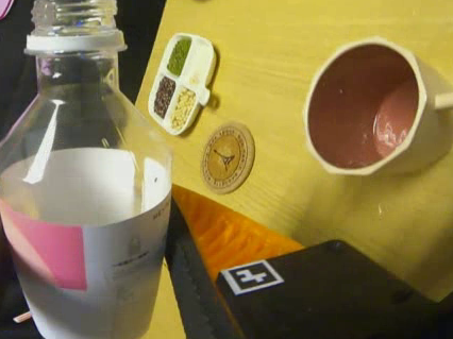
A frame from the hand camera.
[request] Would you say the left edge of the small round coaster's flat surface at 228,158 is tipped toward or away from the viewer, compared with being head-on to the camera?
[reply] Away from the viewer.
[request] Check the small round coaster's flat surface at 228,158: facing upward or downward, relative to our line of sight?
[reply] Upward.
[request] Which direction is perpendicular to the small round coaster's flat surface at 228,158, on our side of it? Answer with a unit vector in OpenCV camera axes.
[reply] [-0.76, -0.13, -0.64]
